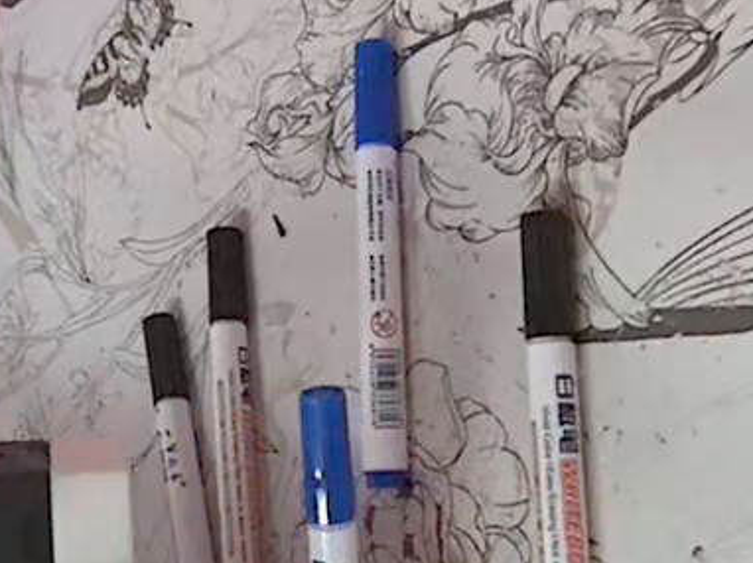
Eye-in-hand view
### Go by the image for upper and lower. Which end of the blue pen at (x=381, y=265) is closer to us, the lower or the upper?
Lower.

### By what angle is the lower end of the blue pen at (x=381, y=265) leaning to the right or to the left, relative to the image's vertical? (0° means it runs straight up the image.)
Right by 2°.

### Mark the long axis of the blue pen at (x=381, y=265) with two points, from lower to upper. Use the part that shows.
(x=388, y=491) and (x=373, y=38)

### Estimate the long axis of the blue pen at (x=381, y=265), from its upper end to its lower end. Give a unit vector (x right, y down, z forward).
x=0.03, y=0.99, z=-0.17

